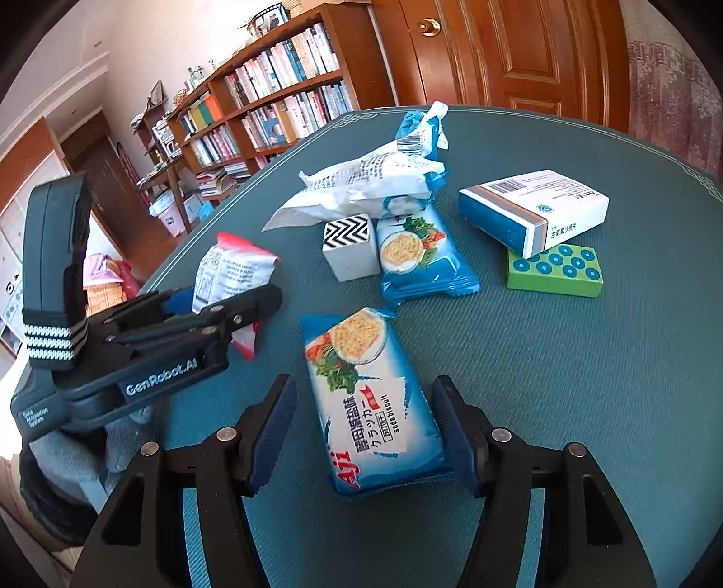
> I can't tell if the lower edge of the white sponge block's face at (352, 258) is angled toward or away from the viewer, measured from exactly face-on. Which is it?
away
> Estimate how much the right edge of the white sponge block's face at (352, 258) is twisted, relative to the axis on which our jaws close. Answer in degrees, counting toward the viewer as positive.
0
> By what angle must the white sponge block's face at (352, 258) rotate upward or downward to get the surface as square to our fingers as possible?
turn it 37 degrees up
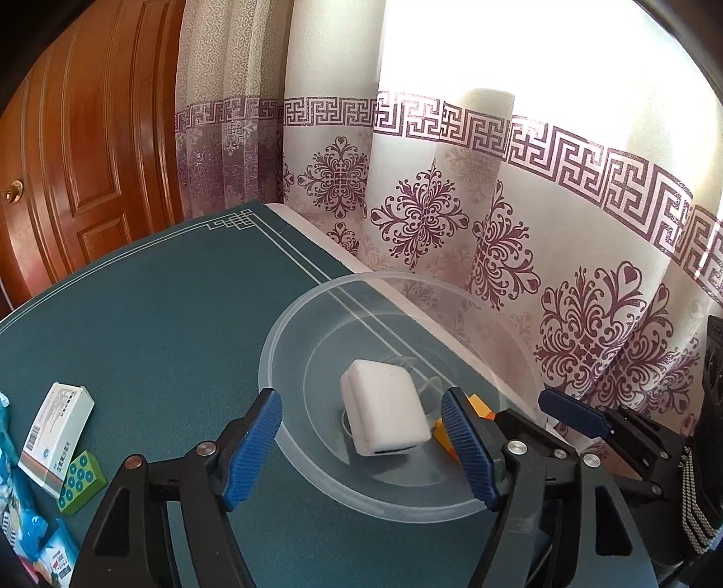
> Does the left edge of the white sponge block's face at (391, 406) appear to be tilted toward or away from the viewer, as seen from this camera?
toward
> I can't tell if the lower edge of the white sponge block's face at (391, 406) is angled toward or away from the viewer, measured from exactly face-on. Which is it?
toward
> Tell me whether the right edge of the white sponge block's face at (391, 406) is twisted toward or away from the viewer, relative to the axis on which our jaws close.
away
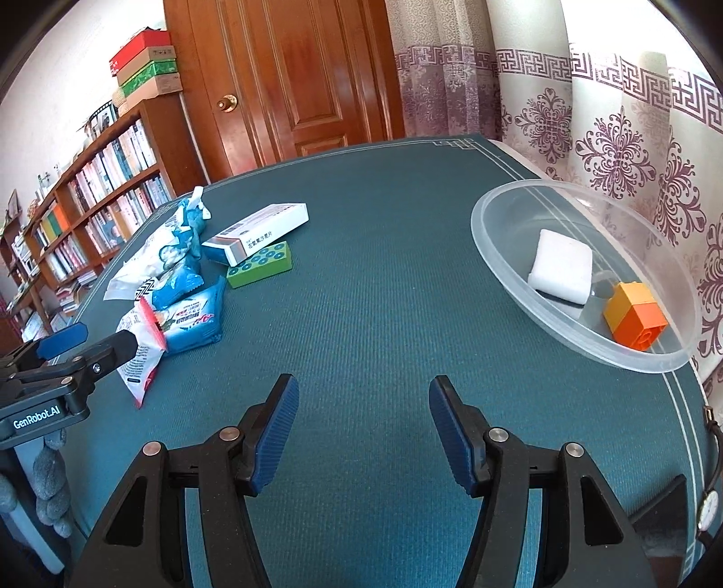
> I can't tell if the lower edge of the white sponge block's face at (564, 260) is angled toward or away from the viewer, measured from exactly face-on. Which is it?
toward
